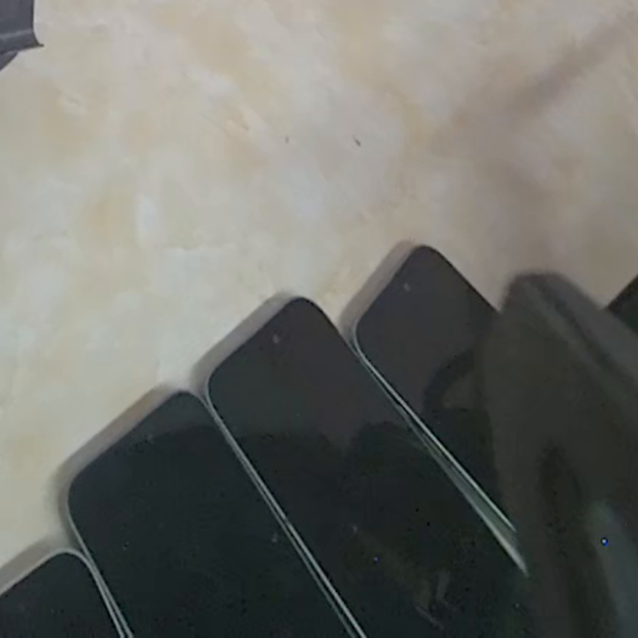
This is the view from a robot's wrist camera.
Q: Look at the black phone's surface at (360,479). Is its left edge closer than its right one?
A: Yep.
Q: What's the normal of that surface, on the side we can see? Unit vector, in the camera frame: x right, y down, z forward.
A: x=0.41, y=-0.37, z=-0.83
